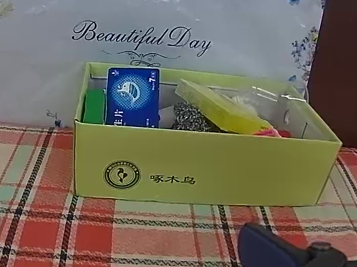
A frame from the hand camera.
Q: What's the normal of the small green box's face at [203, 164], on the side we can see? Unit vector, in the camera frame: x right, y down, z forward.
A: [0.12, 0.54, -0.84]
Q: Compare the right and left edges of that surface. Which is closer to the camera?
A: left
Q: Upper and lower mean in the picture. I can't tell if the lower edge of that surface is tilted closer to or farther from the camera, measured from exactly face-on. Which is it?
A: farther
